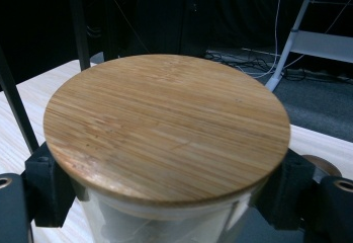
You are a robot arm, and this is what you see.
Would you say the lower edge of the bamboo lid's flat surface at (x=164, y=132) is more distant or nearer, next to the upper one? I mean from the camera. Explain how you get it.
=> Normal (right, down, forward): [0.09, -0.75, -0.65]
Result: Nearer.
